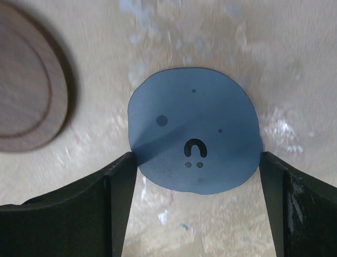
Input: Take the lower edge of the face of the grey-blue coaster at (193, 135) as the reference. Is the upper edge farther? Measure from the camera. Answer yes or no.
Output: No
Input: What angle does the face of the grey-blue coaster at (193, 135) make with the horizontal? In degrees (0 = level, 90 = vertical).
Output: 1 deg
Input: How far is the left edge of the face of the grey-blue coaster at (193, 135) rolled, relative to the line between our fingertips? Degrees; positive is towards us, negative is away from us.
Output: 0
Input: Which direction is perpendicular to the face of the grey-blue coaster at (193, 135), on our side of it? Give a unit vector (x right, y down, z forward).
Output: x=-0.12, y=0.31, z=-0.94
